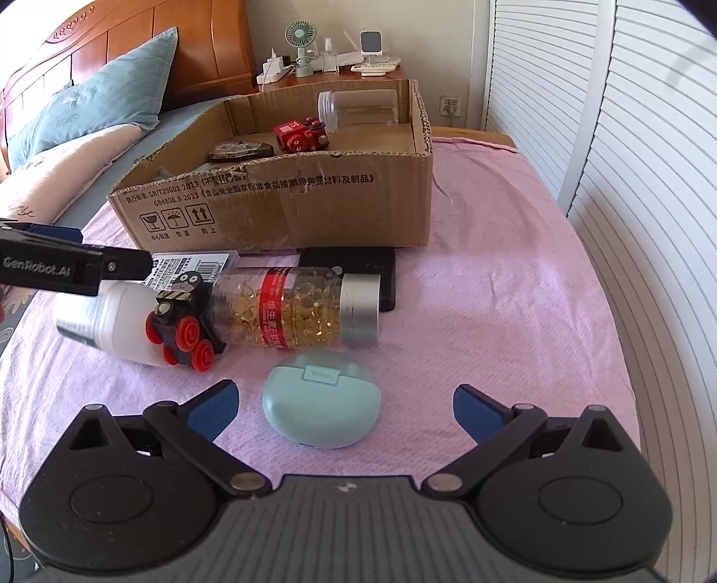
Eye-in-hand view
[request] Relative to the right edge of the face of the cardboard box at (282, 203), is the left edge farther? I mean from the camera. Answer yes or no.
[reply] Yes
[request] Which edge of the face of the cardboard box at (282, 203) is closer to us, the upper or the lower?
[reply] Upper
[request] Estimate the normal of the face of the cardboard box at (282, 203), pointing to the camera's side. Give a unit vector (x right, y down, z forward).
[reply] (-0.08, 0.75, -0.66)
